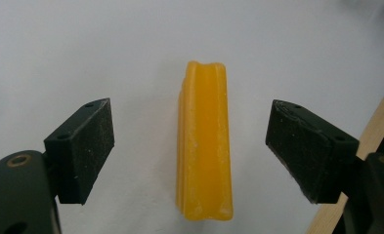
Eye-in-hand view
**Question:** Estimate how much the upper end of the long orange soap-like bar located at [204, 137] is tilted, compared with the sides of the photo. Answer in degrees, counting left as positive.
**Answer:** 2

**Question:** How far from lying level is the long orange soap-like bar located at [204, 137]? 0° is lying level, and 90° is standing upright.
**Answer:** 5 degrees

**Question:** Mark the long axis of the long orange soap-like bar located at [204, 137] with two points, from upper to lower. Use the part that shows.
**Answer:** [201, 61] and [207, 220]

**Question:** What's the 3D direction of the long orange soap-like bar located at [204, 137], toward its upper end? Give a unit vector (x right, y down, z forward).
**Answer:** x=-0.03, y=-0.98, z=0.19

